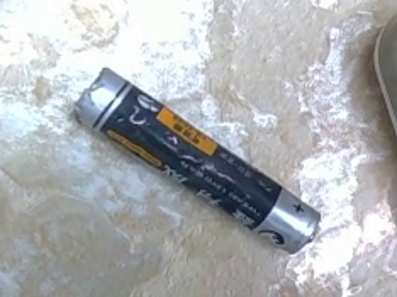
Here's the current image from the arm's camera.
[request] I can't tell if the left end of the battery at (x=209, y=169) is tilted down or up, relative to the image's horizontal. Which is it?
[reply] up
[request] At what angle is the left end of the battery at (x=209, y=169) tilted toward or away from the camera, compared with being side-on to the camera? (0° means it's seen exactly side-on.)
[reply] 7 degrees toward the camera
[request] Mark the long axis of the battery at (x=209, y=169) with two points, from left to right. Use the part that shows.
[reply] (x=87, y=89) and (x=313, y=238)
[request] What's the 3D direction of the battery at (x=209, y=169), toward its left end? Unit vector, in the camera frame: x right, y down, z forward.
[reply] (-0.82, -0.57, -0.10)
